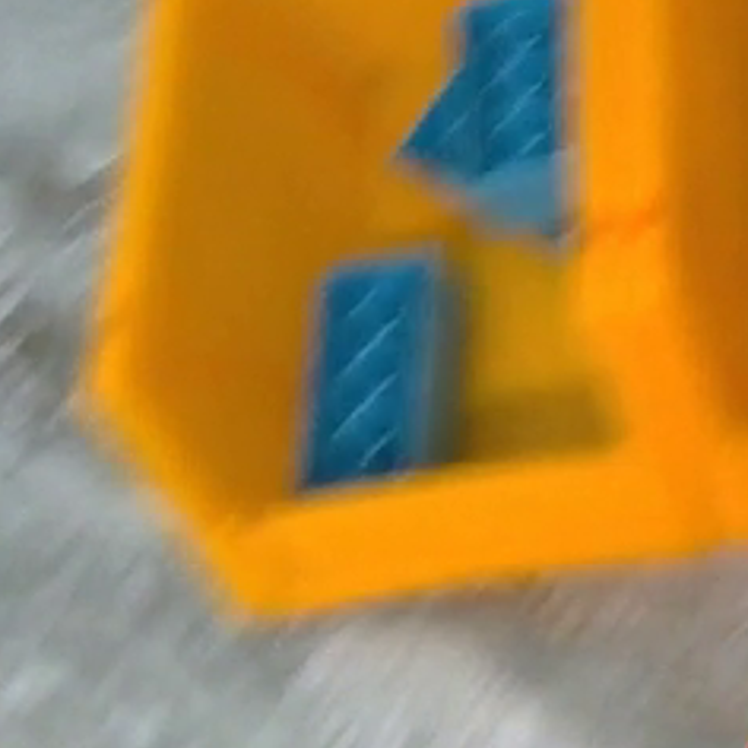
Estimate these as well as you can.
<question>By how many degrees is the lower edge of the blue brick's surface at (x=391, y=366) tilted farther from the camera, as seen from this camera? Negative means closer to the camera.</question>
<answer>-23</answer>
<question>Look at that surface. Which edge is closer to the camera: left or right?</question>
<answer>The right edge.</answer>
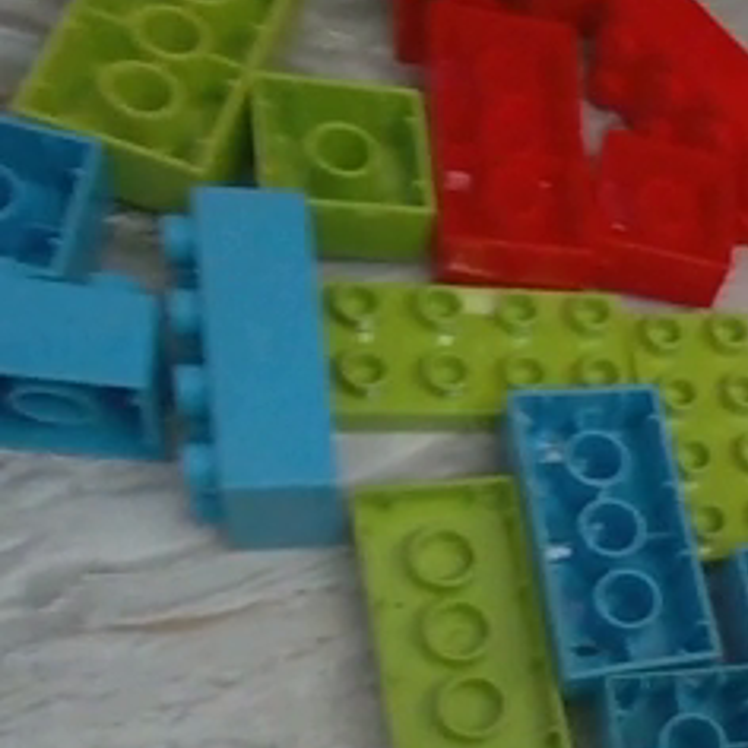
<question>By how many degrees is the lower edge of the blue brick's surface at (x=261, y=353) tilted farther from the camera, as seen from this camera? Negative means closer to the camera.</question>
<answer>-29</answer>
